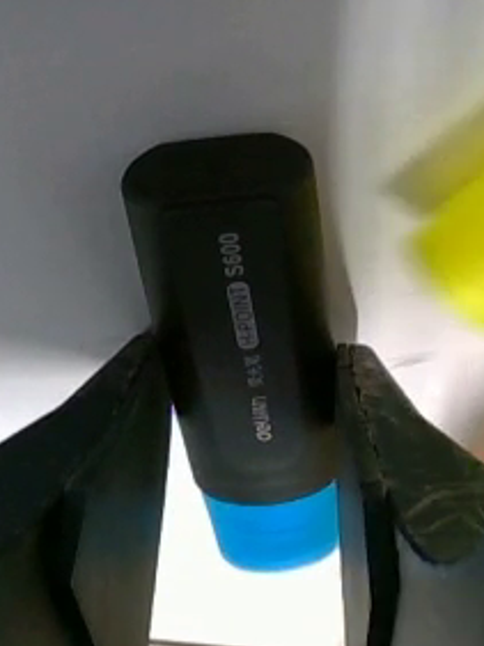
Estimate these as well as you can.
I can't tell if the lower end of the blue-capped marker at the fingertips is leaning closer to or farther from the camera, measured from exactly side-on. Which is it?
farther
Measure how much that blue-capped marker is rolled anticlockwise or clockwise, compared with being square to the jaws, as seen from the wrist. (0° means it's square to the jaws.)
anticlockwise by 3 deg
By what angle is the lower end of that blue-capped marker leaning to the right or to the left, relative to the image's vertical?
right by 7 deg
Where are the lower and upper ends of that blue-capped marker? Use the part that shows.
(277, 571) and (221, 136)
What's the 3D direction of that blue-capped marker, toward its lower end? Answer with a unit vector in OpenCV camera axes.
[0.10, 0.72, 0.69]
